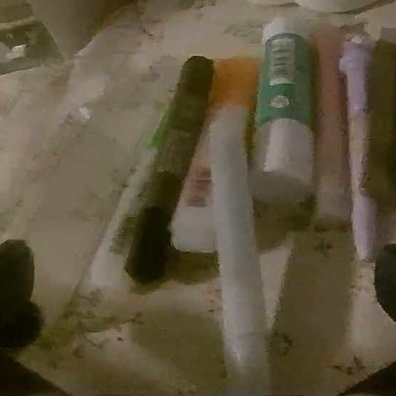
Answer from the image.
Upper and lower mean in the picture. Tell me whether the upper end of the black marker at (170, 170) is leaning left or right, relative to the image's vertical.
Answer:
right
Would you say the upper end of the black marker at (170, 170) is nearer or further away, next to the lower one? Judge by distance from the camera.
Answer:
further away
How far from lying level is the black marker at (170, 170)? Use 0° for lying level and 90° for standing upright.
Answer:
3 degrees
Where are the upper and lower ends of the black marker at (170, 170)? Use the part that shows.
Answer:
(203, 57) and (138, 282)
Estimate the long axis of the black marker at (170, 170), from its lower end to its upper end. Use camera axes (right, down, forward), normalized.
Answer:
x=0.21, y=-0.86, z=0.47
